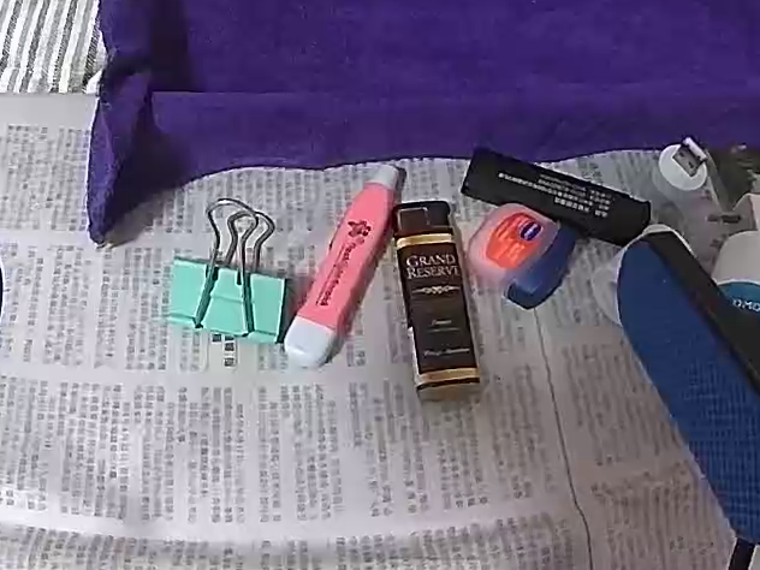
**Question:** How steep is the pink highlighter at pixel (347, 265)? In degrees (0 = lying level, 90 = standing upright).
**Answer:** 1 deg

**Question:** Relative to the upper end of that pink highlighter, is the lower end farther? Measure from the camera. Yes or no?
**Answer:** no

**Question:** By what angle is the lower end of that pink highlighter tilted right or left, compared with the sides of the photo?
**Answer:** left by 23 deg

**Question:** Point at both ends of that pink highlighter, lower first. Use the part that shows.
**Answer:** (303, 366) and (390, 163)

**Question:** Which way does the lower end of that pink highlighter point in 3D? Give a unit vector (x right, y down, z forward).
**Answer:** x=-0.33, y=0.86, z=-0.40

